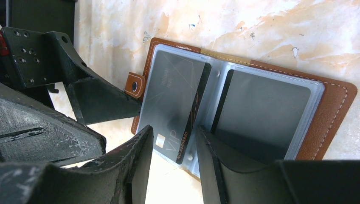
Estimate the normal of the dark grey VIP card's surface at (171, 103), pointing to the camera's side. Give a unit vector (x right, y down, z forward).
[-0.56, 0.01, -0.83]
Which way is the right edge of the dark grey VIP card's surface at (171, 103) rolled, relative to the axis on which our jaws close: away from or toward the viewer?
Toward
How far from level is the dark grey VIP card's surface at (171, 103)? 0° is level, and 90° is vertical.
2 degrees
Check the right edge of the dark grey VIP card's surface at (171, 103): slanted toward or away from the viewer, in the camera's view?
Toward
